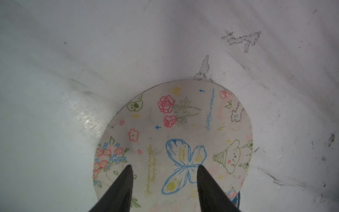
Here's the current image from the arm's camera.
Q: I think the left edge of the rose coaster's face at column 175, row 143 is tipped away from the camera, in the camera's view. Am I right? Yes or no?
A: no
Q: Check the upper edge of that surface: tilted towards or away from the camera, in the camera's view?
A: towards
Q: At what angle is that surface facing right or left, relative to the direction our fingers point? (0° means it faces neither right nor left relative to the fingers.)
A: 16 degrees right
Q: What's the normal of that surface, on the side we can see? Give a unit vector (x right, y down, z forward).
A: (0.28, 0.19, -0.94)
